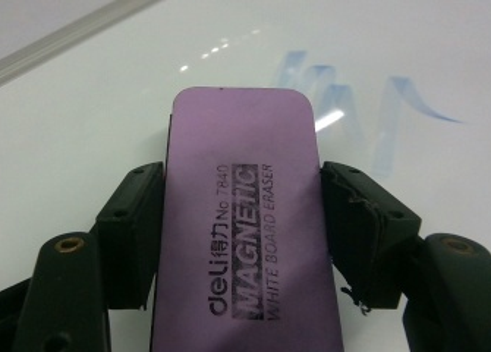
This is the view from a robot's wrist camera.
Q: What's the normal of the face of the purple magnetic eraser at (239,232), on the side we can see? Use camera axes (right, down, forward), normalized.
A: [0.09, -0.43, -0.90]
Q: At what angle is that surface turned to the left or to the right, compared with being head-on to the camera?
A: 5 degrees right
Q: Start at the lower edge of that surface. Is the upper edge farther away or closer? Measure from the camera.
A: farther away
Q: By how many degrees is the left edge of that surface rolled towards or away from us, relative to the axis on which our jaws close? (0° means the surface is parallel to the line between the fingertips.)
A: 0 degrees
